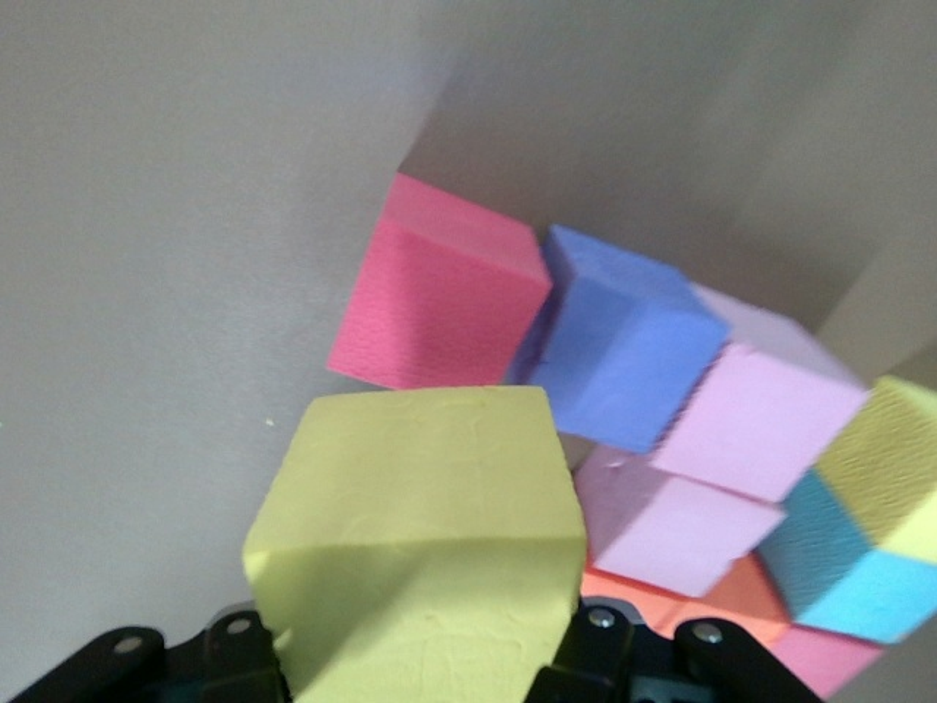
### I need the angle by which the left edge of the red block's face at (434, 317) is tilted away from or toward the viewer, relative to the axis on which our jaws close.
1 degree toward the viewer

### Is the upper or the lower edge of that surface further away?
the lower edge

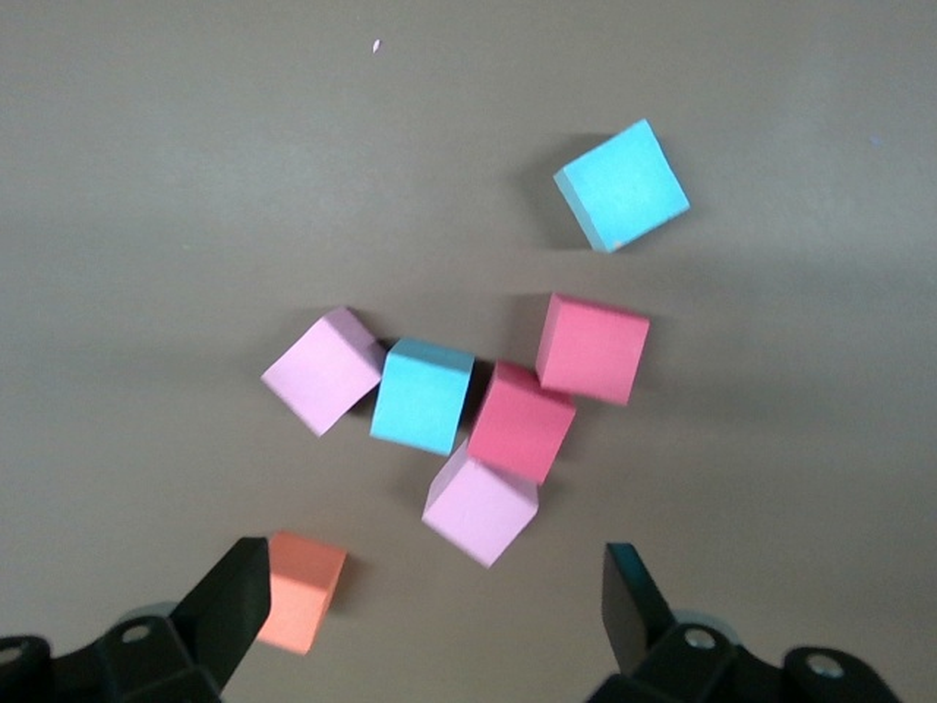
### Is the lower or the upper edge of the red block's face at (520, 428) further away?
the lower edge

